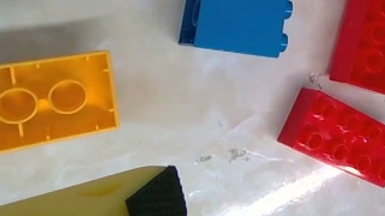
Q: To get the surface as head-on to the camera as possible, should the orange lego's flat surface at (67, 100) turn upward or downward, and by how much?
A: turn it 7 degrees up
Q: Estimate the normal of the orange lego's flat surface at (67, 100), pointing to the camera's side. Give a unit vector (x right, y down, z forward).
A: [0.20, 0.14, -0.97]
